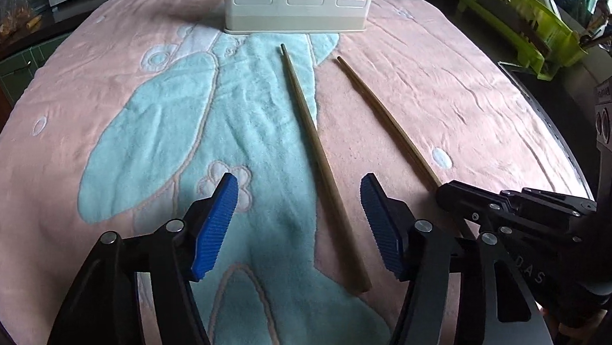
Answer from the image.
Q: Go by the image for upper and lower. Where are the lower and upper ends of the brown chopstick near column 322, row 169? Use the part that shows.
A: column 361, row 293 and column 282, row 44
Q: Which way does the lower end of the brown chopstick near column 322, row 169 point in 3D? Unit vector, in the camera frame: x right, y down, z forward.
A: [0.24, 0.86, -0.44]
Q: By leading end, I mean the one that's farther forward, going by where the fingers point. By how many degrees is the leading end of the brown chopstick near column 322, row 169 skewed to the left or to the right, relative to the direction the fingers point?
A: to the left by 15°
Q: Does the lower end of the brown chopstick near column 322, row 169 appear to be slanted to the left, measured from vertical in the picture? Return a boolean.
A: false
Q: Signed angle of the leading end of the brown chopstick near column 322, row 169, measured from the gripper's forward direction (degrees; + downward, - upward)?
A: -34
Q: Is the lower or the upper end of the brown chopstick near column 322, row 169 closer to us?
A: the lower end
